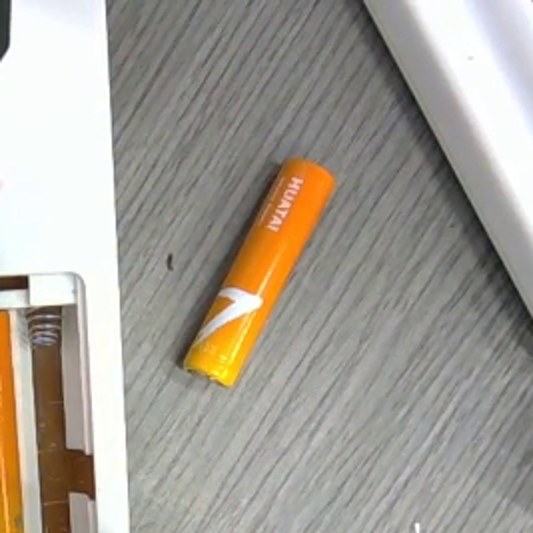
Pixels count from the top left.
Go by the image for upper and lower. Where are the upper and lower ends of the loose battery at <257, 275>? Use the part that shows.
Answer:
<312, 160> and <208, 380>
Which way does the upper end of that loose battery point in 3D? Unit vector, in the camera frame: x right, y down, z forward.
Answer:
[0.39, -0.88, 0.28]
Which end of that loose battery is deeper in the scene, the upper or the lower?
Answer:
The upper end.
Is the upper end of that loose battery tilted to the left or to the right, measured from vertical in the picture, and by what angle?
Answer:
To the right by 25°.
